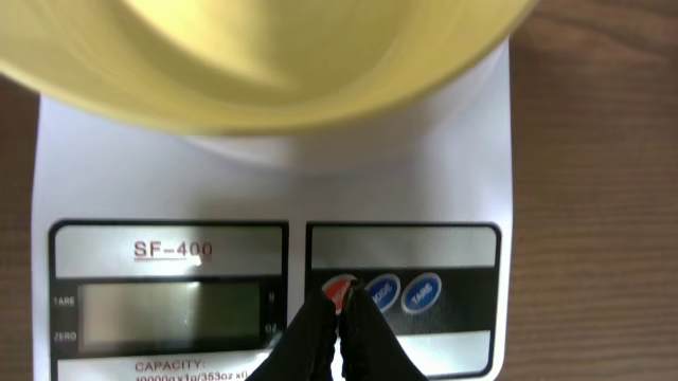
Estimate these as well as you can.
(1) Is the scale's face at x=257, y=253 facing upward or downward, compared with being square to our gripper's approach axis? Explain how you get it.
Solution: Normal (right, down, forward): (0.15, 0.03, -0.99)
Fingers: (0.01, -0.44, 0.90)
Result: Up.
